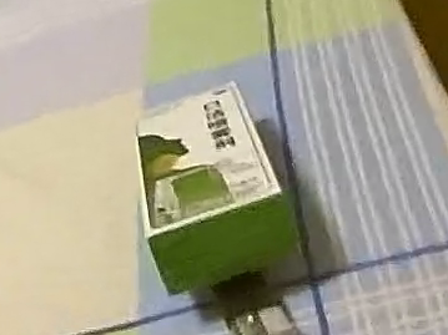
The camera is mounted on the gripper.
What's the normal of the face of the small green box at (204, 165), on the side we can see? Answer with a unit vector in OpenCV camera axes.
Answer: (-0.28, -0.83, -0.48)
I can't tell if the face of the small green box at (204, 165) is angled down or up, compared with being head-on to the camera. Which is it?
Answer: Up.
